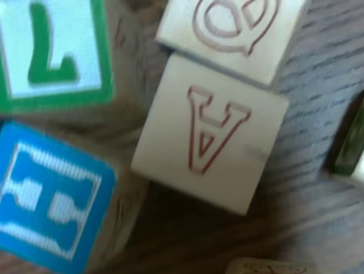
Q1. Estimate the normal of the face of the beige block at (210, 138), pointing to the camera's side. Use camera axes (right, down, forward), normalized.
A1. (-0.19, -0.02, -0.98)

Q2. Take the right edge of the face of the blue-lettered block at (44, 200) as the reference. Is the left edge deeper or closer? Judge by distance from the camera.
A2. deeper

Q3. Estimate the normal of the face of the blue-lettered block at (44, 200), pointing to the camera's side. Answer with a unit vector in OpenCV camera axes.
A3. (-0.19, -0.05, -0.98)

